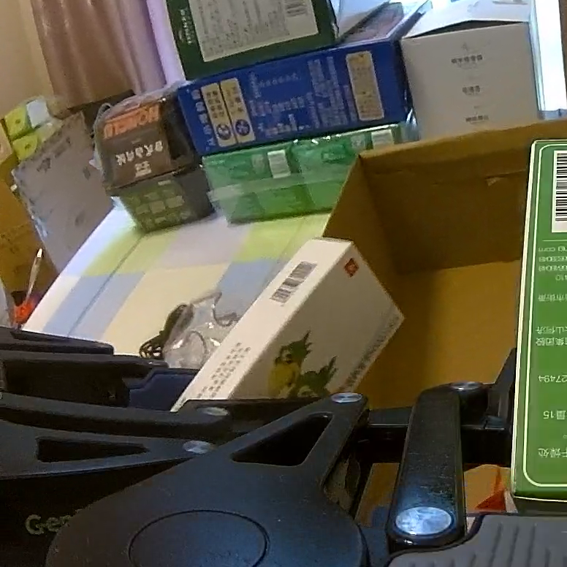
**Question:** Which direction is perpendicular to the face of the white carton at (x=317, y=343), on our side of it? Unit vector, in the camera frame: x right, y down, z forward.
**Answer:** (0.49, 0.12, -0.86)

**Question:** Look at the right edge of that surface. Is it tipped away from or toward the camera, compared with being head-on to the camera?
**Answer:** away from the camera

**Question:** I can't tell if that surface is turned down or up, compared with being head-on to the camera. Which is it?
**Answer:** down

